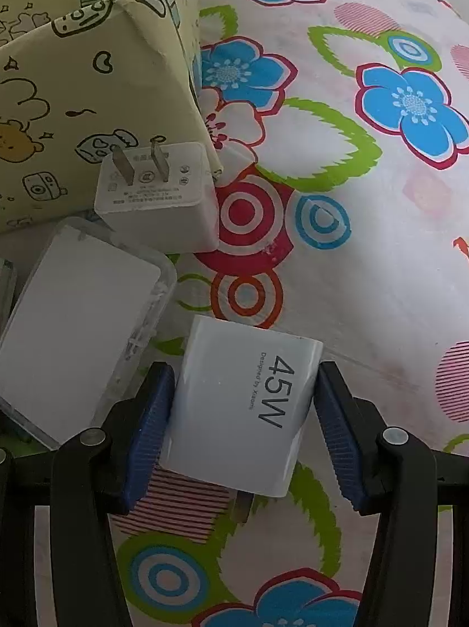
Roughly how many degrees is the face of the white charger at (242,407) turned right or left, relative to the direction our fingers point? 2° left
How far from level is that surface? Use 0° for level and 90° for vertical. 3°
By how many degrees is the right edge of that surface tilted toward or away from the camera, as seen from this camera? 2° toward
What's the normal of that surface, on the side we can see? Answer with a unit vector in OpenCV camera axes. [-0.05, -0.12, -0.99]
